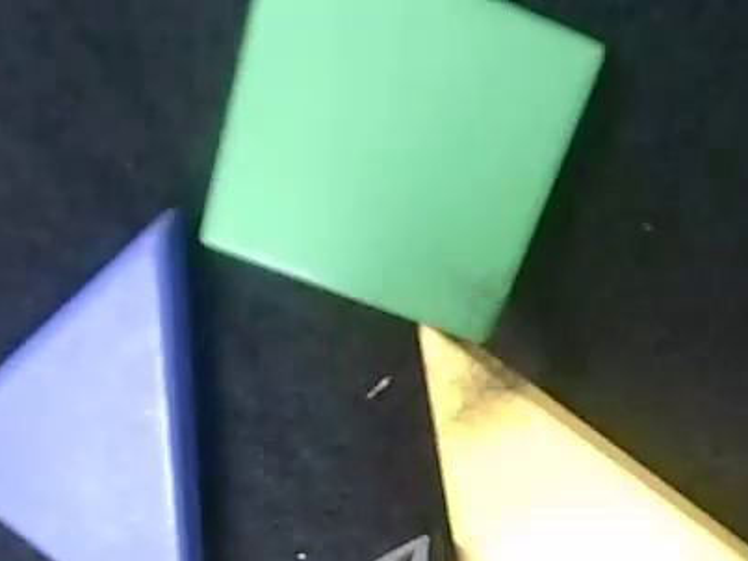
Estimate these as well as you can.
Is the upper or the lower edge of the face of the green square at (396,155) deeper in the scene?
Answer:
lower
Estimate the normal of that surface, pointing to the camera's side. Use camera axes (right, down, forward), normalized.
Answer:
(-0.05, 0.32, -0.95)
